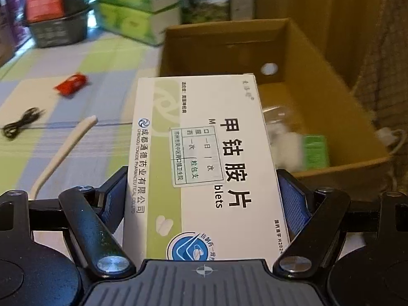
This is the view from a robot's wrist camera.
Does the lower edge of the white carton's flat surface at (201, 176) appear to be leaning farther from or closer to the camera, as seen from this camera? Closer.
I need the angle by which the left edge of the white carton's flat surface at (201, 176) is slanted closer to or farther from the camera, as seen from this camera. 0°.
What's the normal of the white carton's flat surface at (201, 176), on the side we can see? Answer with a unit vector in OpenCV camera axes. x=0.01, y=-0.54, z=-0.84
